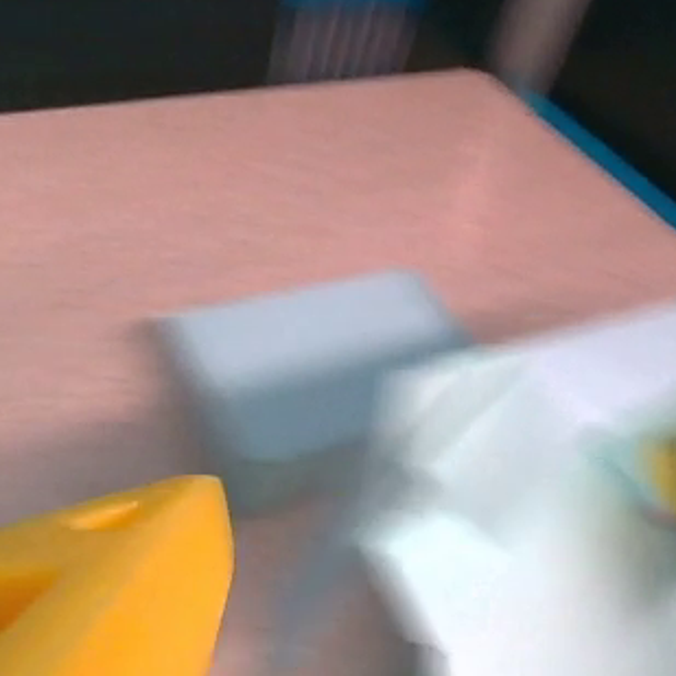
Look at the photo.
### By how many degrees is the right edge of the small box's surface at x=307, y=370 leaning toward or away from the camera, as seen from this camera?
away from the camera by 15°

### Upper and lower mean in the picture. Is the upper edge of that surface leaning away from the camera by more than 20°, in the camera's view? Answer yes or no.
yes

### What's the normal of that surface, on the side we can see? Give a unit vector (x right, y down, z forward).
x=0.22, y=-0.68, z=-0.70

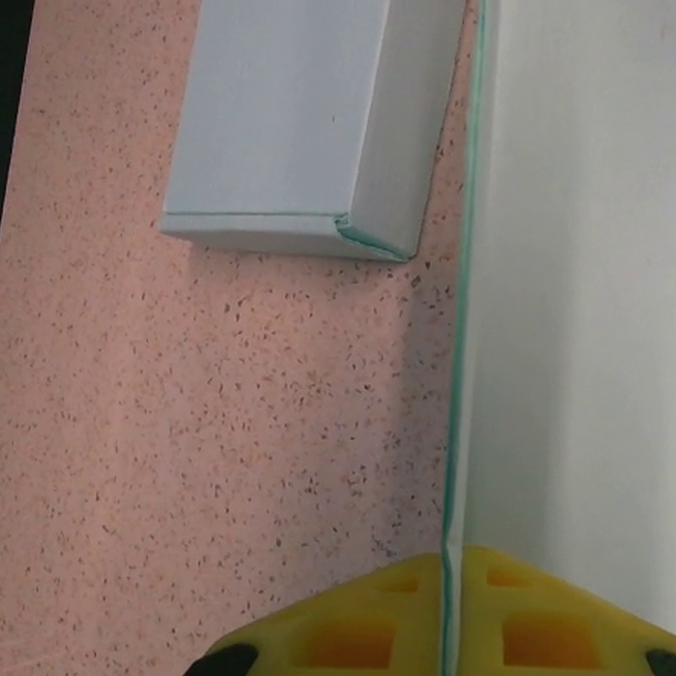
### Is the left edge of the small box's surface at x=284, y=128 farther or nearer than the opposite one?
farther

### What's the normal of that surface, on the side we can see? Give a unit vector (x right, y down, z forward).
x=-0.65, y=-0.13, z=-0.75

